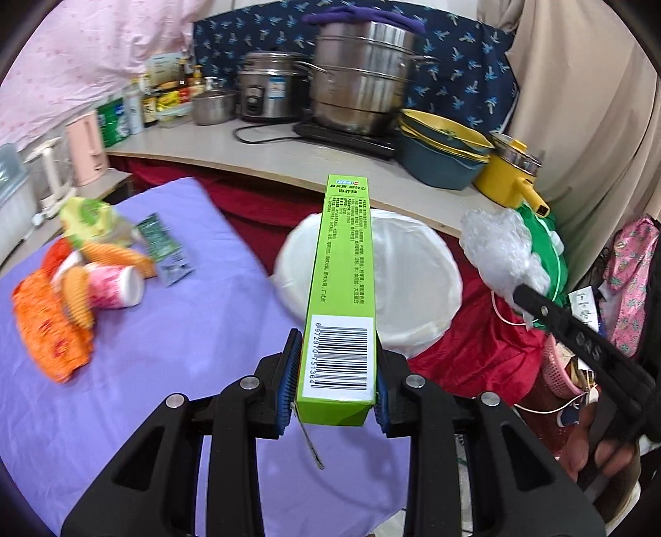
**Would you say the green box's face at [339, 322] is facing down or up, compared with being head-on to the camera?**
up

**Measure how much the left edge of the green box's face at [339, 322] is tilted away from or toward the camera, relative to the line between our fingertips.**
away from the camera by 1°

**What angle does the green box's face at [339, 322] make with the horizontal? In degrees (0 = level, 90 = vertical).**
10°

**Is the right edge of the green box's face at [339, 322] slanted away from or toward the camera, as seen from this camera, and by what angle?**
away from the camera by 2°

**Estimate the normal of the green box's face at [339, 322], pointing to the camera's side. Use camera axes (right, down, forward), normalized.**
x=0.00, y=-0.65, z=-0.76

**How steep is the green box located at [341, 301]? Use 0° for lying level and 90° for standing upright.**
5°

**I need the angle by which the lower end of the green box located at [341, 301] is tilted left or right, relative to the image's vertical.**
left by 4°

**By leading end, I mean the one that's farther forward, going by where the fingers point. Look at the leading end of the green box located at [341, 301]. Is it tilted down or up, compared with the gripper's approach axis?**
up

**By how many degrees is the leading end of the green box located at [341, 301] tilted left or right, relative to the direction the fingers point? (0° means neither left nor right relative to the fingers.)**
right by 6°

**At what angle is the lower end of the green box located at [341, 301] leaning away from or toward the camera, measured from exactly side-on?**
toward the camera by 44°

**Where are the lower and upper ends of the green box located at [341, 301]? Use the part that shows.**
[332, 425] and [348, 175]

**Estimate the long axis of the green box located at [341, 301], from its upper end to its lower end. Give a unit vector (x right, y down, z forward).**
x=-0.08, y=0.75, z=-0.65

